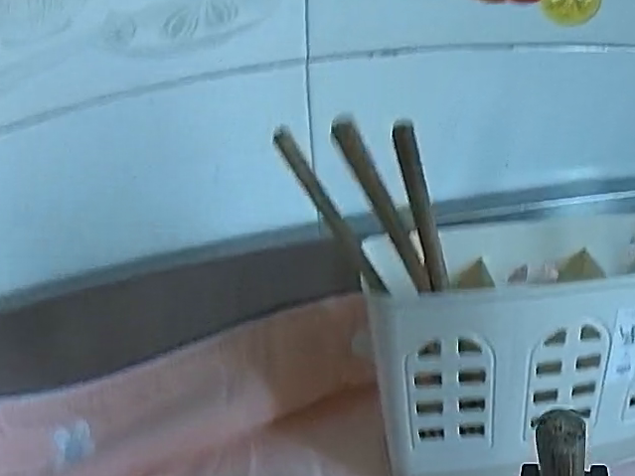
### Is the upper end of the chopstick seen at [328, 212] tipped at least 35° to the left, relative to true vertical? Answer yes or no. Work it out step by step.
Ends: upper [277, 129]; lower [383, 295]
Axis, lower to upper (right, down, forward): x=-0.45, y=-0.63, z=-0.63
Up: x=-0.11, y=-0.89, z=-0.45
Result: no

